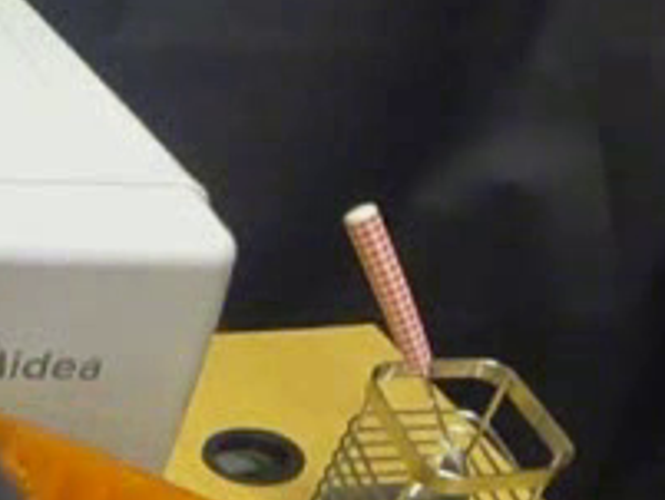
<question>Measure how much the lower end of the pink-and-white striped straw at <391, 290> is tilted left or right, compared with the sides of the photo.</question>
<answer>22 degrees right</answer>
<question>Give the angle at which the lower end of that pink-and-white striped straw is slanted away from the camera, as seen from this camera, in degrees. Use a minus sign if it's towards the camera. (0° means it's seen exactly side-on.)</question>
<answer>33</answer>
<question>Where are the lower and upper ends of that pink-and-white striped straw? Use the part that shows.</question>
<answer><423, 375> and <355, 206></answer>
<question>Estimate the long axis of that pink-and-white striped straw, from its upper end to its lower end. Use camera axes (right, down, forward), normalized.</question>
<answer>[0.36, 0.80, 0.48]</answer>
